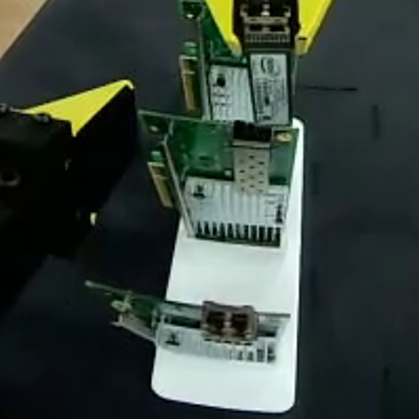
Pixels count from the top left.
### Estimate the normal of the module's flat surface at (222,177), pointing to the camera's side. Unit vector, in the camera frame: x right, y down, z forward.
(-0.16, 0.87, -0.47)

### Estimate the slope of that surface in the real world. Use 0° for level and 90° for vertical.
85°

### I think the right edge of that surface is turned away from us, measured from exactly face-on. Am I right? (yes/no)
No

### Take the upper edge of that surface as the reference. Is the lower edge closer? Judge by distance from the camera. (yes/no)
No

